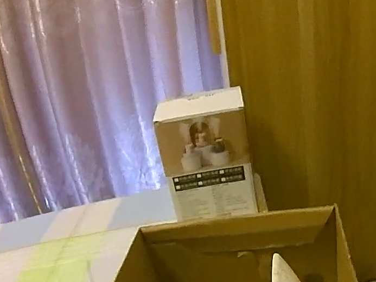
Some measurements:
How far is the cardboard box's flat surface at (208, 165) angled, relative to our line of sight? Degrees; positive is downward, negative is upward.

24

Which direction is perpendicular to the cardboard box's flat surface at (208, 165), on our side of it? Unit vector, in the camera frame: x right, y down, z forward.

[-0.07, 0.35, -0.93]

